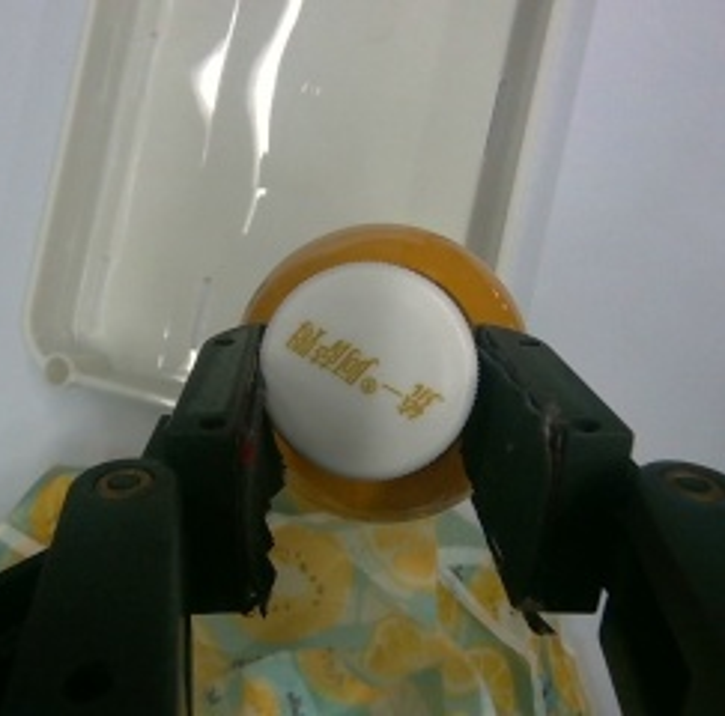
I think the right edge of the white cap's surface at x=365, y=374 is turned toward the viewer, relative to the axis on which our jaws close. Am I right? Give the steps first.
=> Normal (right, down, forward): (-0.08, -0.01, -1.00)
Line between the fingertips: (1.00, 0.00, 0.08)
Result: Yes
